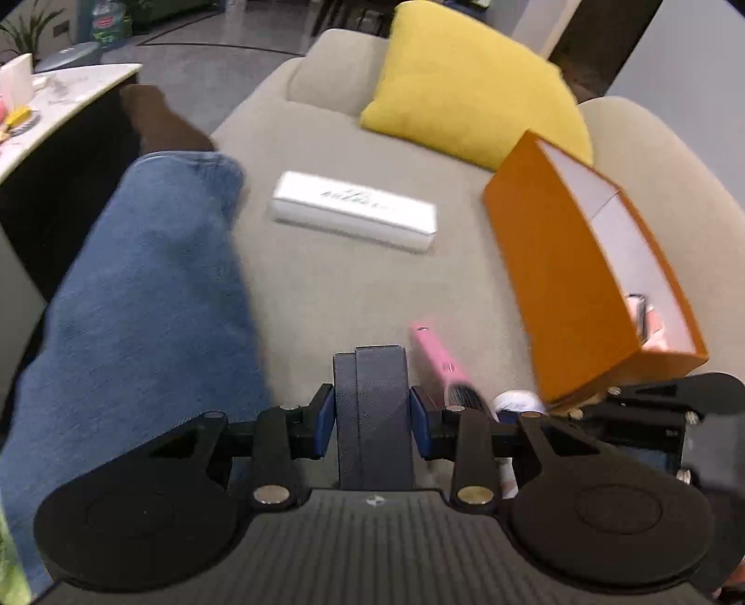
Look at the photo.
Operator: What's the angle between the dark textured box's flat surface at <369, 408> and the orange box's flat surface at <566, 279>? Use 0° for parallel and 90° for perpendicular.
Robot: 71 degrees.
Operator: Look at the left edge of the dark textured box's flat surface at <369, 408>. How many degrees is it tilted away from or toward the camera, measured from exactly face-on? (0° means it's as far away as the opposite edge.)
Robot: Away by 1 degree.
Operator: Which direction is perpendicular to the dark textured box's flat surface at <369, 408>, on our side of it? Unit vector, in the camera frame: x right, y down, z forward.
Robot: x=-0.01, y=-0.39, z=-0.92
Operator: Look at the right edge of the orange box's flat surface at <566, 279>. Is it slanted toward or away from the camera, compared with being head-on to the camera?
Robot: Toward.
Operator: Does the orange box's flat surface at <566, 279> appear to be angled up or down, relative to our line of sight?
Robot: Up.
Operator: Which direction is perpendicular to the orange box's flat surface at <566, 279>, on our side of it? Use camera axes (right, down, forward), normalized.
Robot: x=-0.95, y=-0.15, z=-0.29
